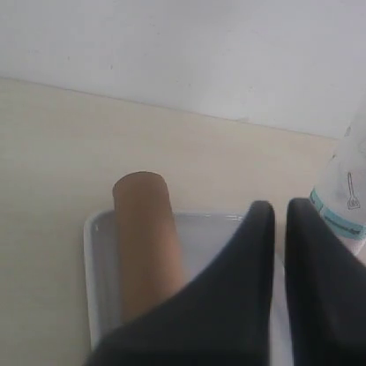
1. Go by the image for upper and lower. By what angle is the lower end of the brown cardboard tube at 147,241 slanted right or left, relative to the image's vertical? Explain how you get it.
Ends: lower 155,316; upper 138,172
Result: 7° right
